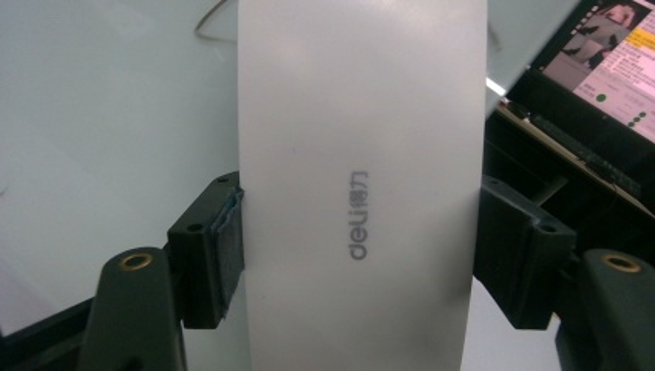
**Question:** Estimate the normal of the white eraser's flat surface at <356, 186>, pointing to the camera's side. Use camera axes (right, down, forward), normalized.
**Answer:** (-0.02, 0.06, -1.00)

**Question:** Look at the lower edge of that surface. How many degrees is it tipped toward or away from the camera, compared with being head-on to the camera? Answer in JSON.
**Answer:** {"direction": "away", "degrees": 3}

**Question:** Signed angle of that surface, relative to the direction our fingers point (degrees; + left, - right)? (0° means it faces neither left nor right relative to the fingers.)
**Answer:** 1

